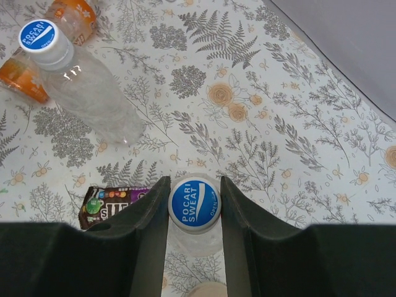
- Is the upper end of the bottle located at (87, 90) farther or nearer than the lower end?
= Nearer.
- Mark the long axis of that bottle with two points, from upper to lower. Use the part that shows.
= (24, 25) and (136, 141)
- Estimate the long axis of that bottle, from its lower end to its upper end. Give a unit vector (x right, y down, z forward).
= x=-0.14, y=-0.36, z=-0.92
